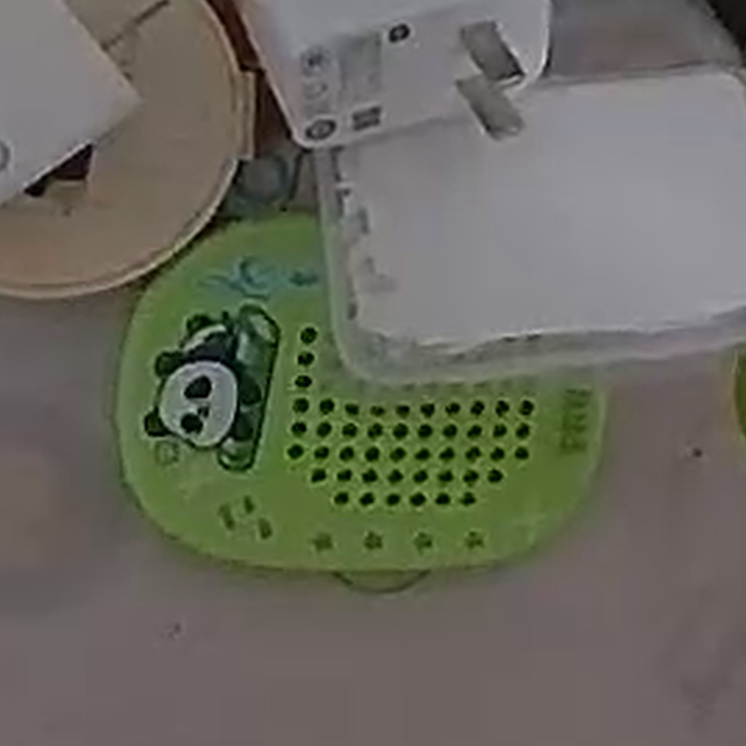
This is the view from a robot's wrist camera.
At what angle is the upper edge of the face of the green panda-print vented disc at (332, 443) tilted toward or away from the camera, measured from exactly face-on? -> 8° toward
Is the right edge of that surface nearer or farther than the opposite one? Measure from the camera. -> farther
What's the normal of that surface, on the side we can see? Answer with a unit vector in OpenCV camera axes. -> (0.20, 0.09, -0.98)
